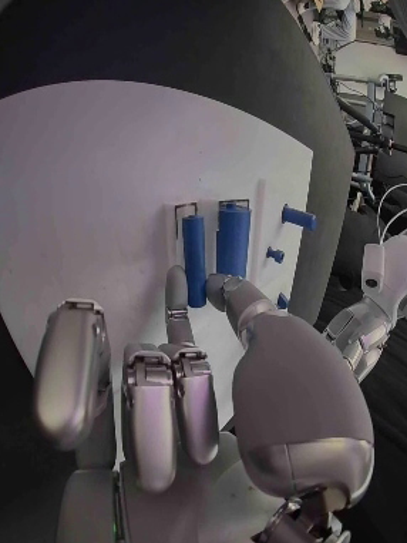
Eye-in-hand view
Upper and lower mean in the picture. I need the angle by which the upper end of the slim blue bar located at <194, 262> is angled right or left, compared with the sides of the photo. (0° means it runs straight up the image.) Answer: left by 3 degrees
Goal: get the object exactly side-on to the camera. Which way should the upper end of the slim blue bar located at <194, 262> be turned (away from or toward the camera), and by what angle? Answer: turn it away from the camera by 18 degrees
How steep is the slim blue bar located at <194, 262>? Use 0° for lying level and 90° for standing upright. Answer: 3 degrees
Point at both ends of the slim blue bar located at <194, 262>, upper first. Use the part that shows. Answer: <192, 215> and <196, 307>
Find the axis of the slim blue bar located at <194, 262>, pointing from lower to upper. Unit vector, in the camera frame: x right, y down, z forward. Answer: (-0.05, -0.94, -0.34)
